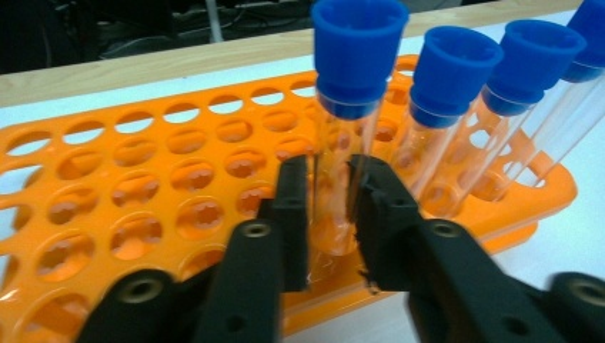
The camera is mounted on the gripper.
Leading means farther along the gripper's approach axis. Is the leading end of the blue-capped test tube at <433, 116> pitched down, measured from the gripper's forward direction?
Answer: Yes
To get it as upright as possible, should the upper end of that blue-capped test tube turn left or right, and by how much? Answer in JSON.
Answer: {"turn": "left", "degrees": 1}
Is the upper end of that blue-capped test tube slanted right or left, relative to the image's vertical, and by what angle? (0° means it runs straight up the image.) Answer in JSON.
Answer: {"direction": "right", "degrees": 24}
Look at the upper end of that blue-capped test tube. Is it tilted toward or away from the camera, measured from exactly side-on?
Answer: Toward
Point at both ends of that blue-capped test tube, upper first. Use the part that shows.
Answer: <471, 30> and <400, 190>
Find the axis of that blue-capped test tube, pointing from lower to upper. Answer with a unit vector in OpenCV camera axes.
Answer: x=-0.03, y=-0.56, z=-0.82
